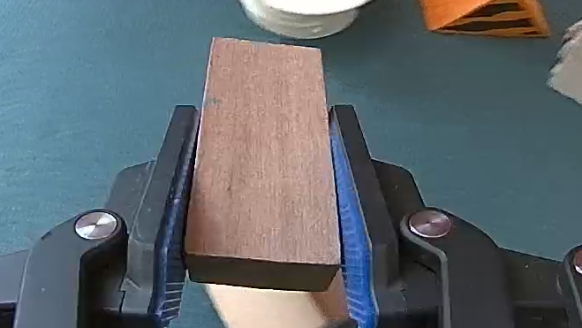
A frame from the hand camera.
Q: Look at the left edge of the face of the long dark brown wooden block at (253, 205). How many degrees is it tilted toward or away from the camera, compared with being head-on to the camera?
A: 3° toward the camera.
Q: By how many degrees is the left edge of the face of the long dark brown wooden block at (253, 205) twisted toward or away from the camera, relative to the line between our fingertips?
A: 3° toward the camera.
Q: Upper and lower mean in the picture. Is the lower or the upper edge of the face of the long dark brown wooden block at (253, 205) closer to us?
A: The lower edge.
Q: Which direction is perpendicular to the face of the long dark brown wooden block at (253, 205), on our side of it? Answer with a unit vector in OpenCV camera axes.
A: [0.09, -0.58, -0.81]
